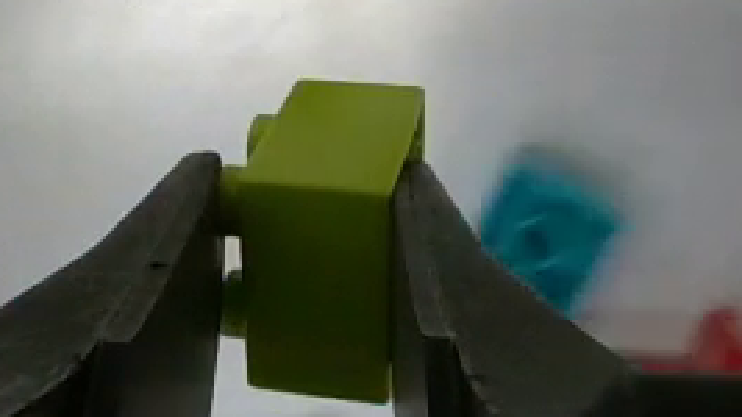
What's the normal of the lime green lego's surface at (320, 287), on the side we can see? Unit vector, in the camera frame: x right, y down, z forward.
[-0.14, 0.43, -0.89]
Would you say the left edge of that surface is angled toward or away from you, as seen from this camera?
Away
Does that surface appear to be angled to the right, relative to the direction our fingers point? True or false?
False
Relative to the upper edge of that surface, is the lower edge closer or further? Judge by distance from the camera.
Further
